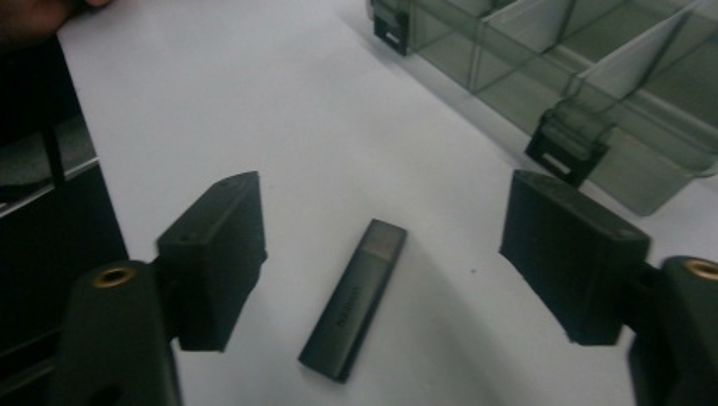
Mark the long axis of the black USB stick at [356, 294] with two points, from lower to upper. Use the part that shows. [319, 373] and [389, 223]
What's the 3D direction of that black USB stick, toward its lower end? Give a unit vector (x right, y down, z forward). (-0.41, 0.77, -0.49)
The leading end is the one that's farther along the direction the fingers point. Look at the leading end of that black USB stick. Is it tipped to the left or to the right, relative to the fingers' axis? right
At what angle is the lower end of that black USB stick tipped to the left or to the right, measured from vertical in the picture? left by 25 deg
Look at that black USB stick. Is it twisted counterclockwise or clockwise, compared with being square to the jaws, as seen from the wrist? CW
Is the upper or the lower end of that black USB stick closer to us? lower
